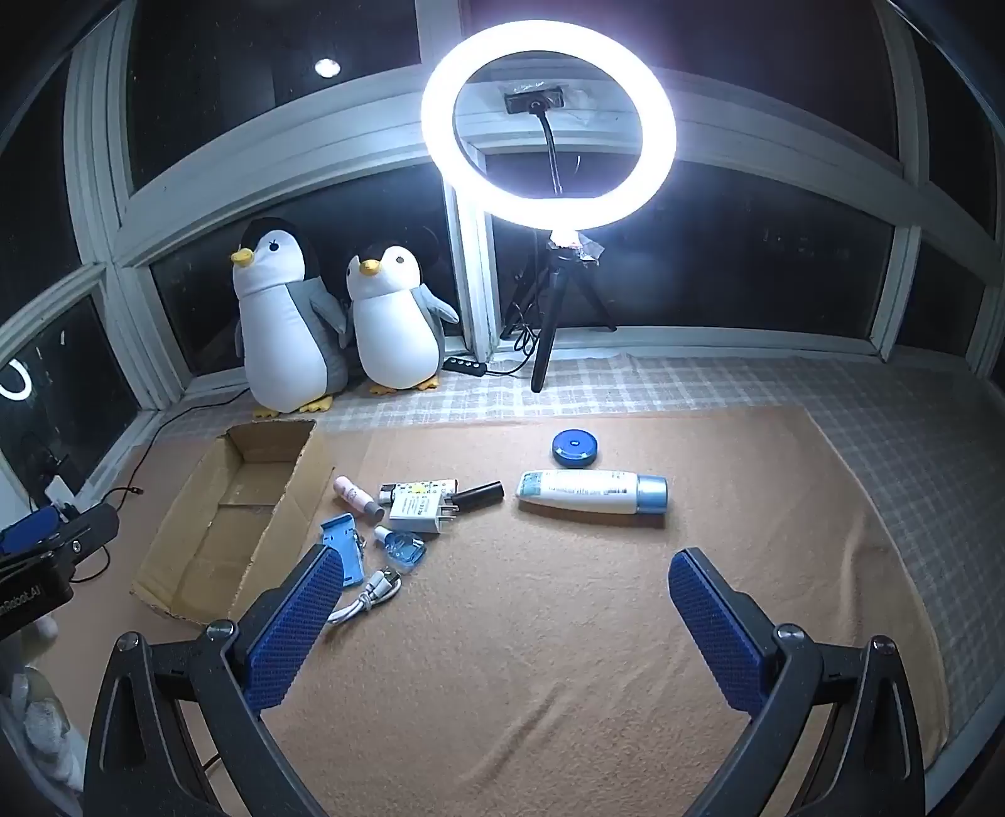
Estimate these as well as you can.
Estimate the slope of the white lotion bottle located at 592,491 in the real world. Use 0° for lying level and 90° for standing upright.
5 degrees
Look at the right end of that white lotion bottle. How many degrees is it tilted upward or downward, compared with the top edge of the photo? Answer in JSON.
{"direction": "down", "degrees": 3}
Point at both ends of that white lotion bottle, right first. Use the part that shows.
668,495 and 517,486
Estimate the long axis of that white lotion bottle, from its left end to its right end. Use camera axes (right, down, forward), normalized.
(0.95, 0.02, -0.32)
